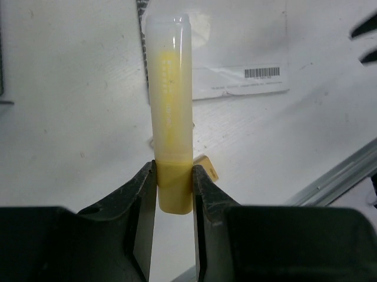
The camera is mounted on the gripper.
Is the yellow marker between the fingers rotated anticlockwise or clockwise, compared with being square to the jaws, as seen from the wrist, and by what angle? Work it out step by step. Ends: upper <167, 15>; lower <175, 214>
Axis, lower to upper (right, down, forward): (-0.01, -0.93, -0.36)
Fingers: (0.00, -0.77, 0.64)
Result: 1 deg anticlockwise
